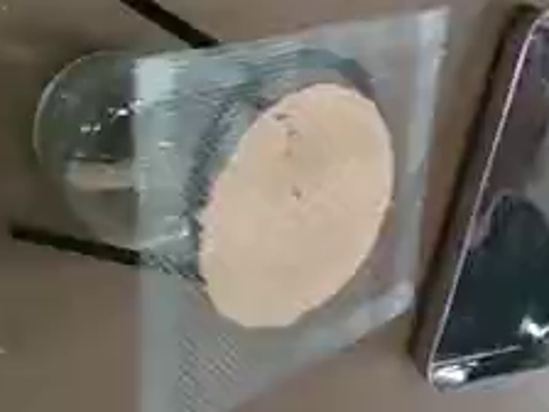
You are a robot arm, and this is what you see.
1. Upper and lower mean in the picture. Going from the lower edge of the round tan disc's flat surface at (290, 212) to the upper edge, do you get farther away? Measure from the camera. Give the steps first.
Normal (right, down, forward): [0.66, 0.33, -0.68]
Result: No.
